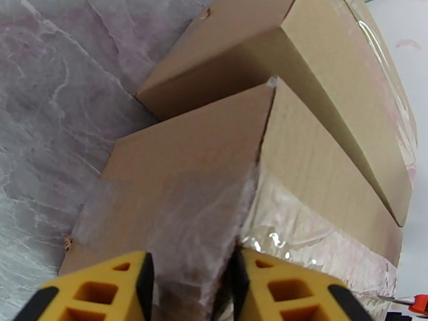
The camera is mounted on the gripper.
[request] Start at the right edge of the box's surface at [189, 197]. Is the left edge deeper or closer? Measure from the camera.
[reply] Deeper
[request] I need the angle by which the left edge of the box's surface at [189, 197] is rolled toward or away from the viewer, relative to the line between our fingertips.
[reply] 46° away
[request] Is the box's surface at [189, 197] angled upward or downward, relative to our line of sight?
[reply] Up
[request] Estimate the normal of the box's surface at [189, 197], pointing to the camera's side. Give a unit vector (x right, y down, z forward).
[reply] x=-0.69, y=-0.50, z=-0.53
